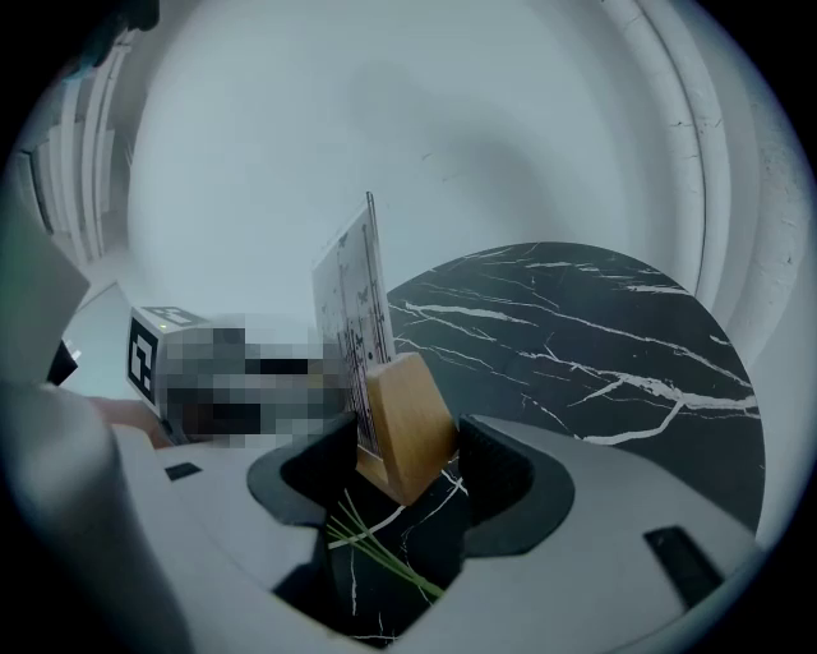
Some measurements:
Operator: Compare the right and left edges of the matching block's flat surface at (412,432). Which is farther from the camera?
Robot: right
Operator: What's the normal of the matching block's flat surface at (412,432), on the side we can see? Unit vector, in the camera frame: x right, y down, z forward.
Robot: (0.51, -0.15, -0.85)
